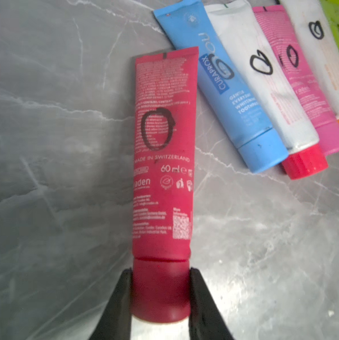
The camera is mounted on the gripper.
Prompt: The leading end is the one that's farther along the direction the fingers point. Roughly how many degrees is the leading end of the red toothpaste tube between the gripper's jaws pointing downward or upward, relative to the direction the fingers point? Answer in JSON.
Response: {"direction": "up", "degrees": 49}

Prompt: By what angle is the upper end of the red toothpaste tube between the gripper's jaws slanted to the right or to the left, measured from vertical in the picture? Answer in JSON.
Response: {"direction": "right", "degrees": 1}

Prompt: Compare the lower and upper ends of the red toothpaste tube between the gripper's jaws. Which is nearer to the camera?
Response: The lower end

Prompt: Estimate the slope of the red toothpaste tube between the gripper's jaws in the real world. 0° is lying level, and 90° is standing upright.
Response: 3°

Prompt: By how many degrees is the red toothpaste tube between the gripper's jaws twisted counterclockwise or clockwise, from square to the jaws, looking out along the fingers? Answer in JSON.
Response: {"direction": "CW", "degrees": 2}

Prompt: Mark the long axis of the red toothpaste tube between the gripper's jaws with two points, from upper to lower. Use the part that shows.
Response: (166,46) and (160,322)

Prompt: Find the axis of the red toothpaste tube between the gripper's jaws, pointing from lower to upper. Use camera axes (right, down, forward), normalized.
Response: (0.02, -0.97, 0.24)

